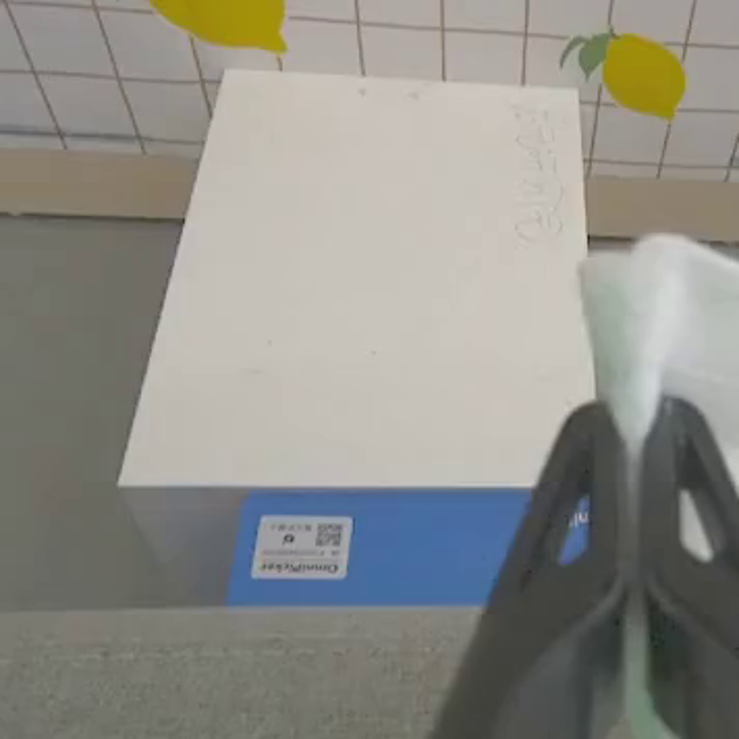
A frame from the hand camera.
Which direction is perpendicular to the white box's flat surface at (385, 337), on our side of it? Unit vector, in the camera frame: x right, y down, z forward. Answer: [-0.08, -0.57, -0.82]
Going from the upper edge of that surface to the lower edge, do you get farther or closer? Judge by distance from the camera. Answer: closer
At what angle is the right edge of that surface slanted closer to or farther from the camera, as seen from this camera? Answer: 5 deg closer
